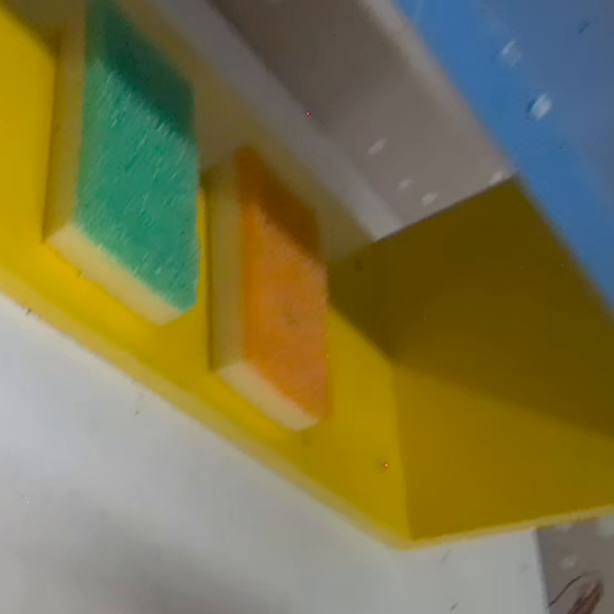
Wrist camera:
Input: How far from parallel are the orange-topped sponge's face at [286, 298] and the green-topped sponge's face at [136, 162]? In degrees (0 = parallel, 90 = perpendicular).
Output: 1 degree
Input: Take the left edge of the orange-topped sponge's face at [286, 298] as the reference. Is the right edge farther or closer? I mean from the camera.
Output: farther
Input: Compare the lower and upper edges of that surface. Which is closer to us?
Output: the lower edge
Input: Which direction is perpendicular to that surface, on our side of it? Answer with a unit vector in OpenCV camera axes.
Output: (0.87, -0.35, -0.35)
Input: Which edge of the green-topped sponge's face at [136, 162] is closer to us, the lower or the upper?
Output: the lower edge
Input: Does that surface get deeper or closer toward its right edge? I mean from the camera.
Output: deeper
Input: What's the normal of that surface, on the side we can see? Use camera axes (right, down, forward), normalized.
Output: (0.86, -0.36, -0.35)
